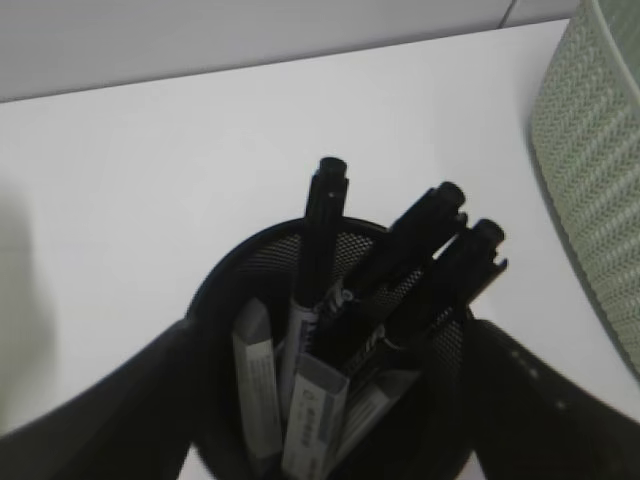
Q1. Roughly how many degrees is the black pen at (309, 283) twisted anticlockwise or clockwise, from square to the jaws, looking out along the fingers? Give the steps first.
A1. Ends: lower (277, 416); upper (339, 159)
Axis, upper to lower (right, down, forward): [-0.21, 0.86, 0.47]
Fingers: [0.01, -0.39, 0.92]
Result: clockwise by 12°

